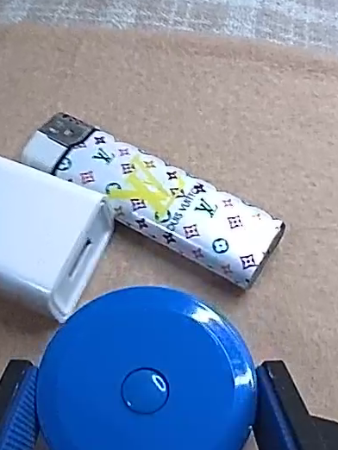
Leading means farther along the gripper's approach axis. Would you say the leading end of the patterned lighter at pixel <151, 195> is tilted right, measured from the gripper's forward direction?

No.

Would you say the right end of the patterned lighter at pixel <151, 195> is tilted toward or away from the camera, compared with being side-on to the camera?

Toward the camera.

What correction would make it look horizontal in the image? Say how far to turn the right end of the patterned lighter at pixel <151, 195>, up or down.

Turn it up by 31 degrees.

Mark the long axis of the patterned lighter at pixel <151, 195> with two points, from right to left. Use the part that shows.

<265, 264> and <36, 126>

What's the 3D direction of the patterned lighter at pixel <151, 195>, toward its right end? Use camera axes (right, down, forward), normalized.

(0.82, 0.50, -0.29)

